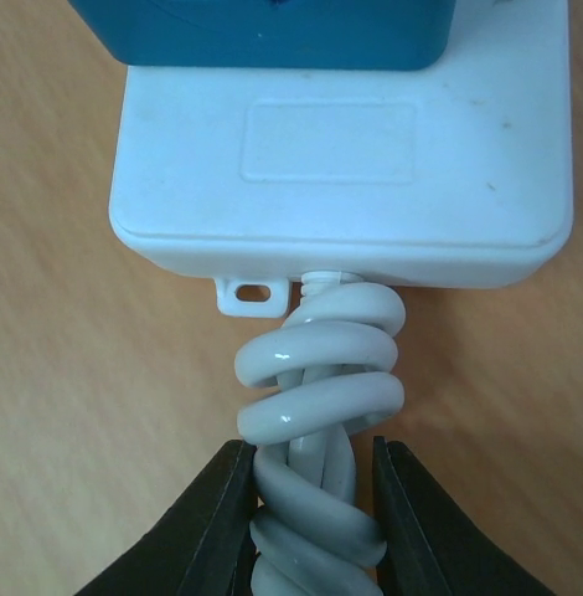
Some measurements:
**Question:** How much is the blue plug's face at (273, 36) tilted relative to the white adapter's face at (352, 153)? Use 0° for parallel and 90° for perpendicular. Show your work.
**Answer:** Normal (right, down, forward): x=-0.10, y=0.99, z=-0.14
Other normal: x=-0.15, y=-0.12, z=-0.98
Result: 88 degrees.

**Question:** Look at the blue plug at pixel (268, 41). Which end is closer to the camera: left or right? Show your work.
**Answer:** Ends: right (450, 41); left (78, 43)
Axis, left to right (right, down, forward): x=0.98, y=0.07, z=-0.19
Result: Right.

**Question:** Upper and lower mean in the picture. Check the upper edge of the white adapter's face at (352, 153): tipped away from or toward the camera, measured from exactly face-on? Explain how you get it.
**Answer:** Normal (right, down, forward): x=-0.15, y=-0.12, z=-0.98
Result: Away.

